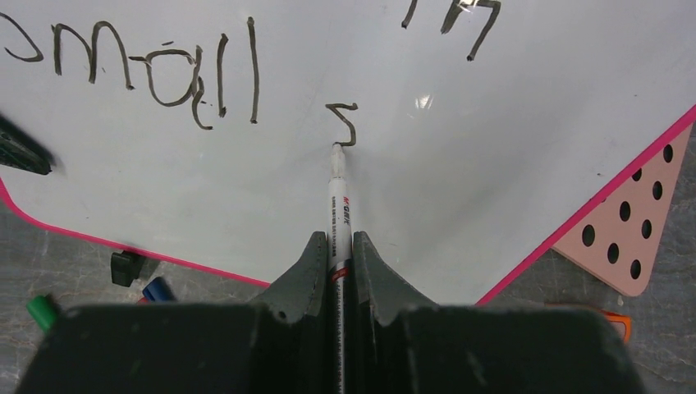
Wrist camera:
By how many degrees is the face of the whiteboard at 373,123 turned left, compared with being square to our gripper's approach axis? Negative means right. 5
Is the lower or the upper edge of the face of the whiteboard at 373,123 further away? lower
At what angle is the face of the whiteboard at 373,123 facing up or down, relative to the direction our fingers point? up by 9°
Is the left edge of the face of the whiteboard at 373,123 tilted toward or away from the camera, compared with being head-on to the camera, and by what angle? away by 2°
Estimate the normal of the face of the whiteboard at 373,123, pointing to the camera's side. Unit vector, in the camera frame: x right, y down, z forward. x=-0.09, y=0.66, z=-0.75
